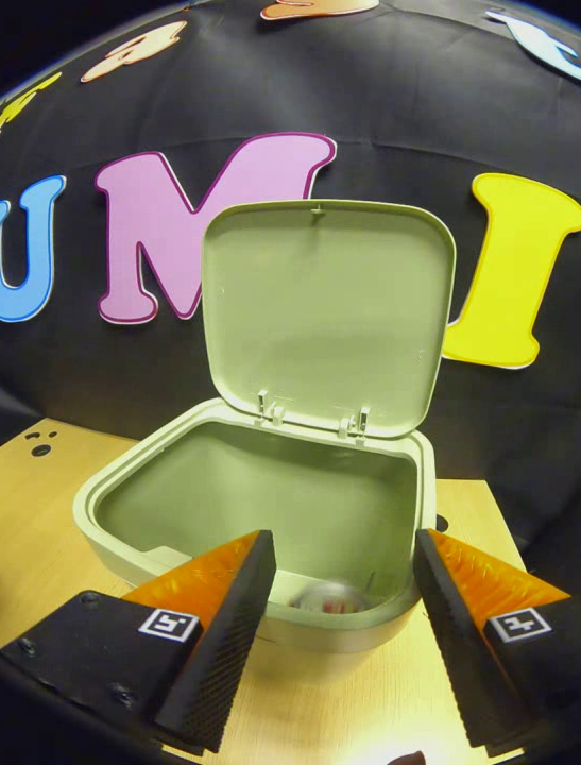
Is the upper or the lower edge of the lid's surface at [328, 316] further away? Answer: The lower edge.
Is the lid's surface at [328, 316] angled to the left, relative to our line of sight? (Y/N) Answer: Y
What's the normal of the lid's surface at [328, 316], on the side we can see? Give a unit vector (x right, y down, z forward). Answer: [-0.41, 0.39, -0.83]
